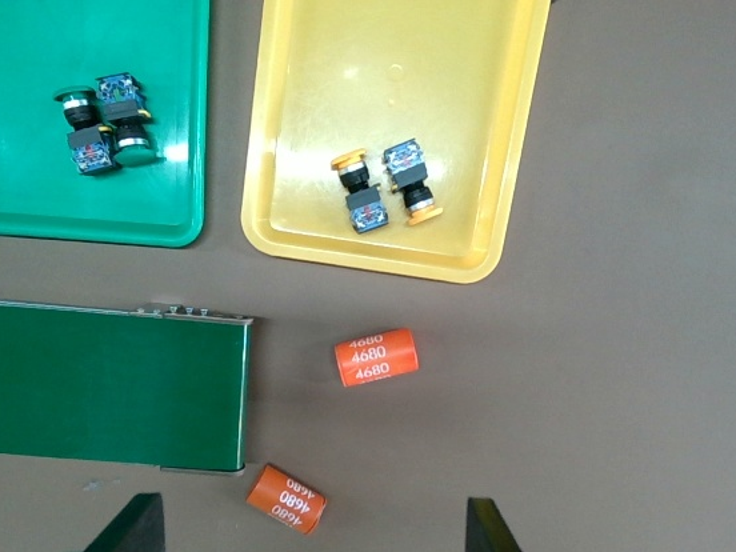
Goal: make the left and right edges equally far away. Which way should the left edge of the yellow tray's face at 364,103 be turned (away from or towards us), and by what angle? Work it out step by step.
Normal (right, down, forward): x=0.05, y=0.10, z=-0.99
Result: Turn it 2 degrees away from us.
